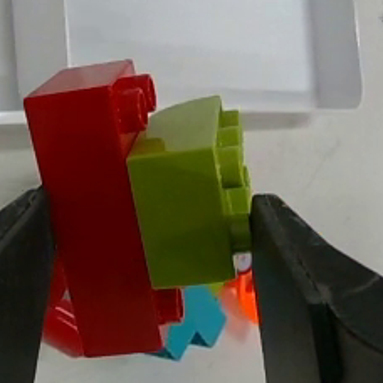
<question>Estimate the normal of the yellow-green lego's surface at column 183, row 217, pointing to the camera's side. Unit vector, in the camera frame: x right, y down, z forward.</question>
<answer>(-0.09, 0.40, -0.91)</answer>
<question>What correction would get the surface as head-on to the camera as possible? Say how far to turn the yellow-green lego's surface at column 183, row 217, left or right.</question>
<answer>turn it 6 degrees right</answer>
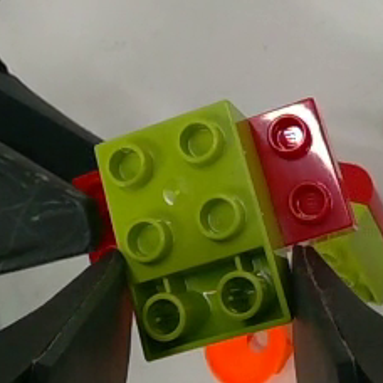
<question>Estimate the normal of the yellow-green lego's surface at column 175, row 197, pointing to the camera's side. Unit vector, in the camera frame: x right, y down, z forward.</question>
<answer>(-0.26, -0.19, -0.95)</answer>
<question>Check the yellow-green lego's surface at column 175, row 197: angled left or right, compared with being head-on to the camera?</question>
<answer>left</answer>
